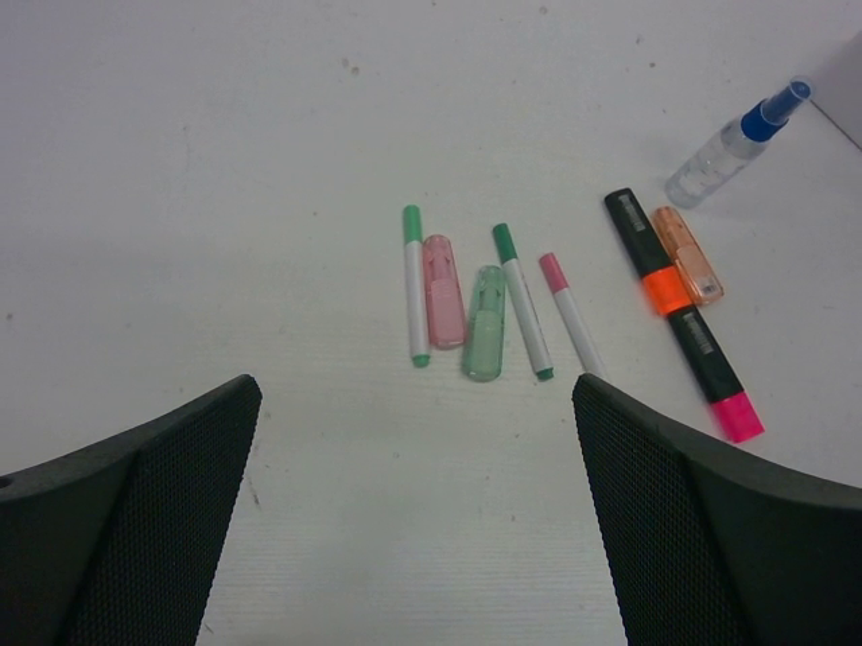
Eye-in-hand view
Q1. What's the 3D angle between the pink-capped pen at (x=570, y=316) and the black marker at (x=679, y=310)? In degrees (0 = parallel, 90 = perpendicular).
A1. 4°

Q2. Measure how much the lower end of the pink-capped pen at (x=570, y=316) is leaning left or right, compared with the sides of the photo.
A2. 22° right

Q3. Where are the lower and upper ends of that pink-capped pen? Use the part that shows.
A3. (x=596, y=379) and (x=545, y=254)

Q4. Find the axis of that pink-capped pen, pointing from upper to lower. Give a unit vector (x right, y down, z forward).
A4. (0.33, 0.92, -0.21)

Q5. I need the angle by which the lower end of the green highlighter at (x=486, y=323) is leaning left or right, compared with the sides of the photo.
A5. 6° left

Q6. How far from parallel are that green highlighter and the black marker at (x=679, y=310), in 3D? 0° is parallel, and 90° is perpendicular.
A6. 31°

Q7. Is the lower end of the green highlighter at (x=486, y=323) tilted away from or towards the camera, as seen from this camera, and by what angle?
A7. 20° towards

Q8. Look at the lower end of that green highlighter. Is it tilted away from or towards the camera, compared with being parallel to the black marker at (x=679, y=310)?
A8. towards

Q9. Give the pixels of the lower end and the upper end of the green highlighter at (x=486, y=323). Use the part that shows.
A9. (x=480, y=382) and (x=491, y=265)

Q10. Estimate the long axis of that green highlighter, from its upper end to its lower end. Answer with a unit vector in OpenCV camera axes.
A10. (-0.12, 0.94, -0.32)

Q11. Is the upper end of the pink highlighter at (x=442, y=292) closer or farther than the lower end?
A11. farther

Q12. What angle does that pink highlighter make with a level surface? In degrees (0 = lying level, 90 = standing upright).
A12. 4°

